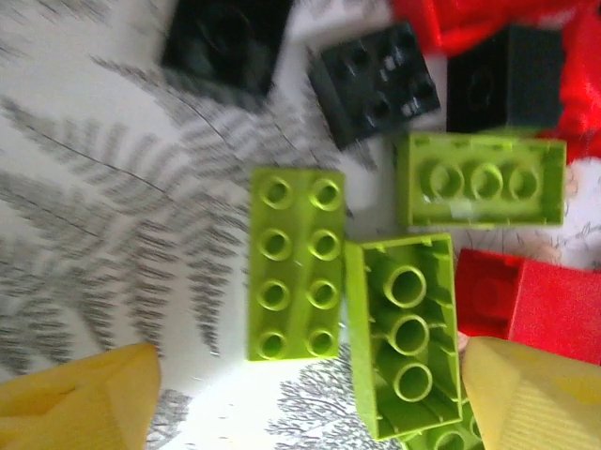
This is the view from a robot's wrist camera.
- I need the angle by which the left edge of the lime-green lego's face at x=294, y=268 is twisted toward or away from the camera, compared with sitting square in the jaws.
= toward by 9 deg
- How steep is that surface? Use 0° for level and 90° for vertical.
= 4 deg
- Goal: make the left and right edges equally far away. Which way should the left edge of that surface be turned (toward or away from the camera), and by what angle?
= turn it away from the camera by 7 deg
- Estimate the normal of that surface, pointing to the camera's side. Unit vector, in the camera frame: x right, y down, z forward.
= (0.14, 0.01, -0.99)
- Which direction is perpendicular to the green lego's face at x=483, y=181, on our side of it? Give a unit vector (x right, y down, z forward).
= (0.14, 0.13, -0.98)
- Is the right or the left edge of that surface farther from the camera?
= right
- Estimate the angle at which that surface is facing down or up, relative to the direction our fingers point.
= up by 18 deg
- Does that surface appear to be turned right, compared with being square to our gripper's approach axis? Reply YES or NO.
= YES
